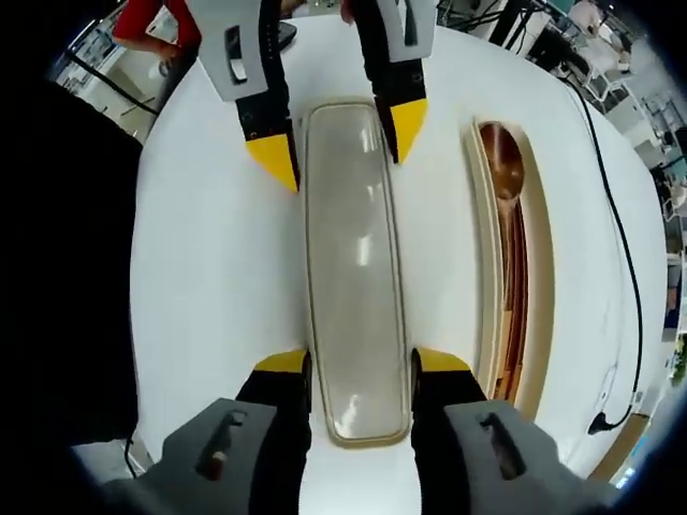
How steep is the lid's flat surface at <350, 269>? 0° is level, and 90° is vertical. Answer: 2°
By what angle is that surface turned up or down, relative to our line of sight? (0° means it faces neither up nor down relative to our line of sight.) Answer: up by 2°
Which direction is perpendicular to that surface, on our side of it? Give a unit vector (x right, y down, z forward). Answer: x=-0.03, y=-0.09, z=-1.00
